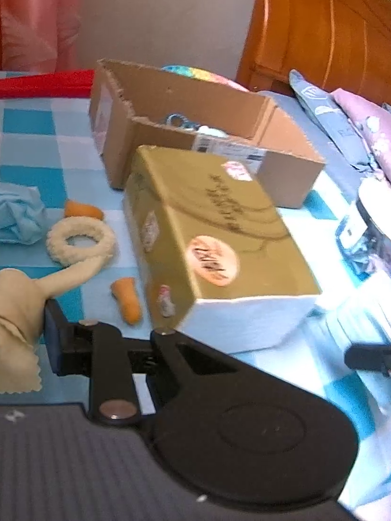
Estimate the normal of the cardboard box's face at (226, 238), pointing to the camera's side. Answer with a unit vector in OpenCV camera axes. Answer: (0.39, -0.64, -0.67)
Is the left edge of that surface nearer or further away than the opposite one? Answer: Nearer
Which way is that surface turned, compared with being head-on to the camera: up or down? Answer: Up
